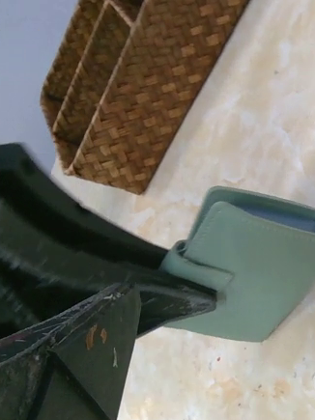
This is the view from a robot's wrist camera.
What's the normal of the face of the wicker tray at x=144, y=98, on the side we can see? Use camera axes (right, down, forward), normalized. [0.30, 0.58, -0.75]
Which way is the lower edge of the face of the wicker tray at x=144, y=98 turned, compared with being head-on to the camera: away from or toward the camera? Away from the camera
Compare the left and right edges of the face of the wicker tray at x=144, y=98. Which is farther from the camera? The right edge
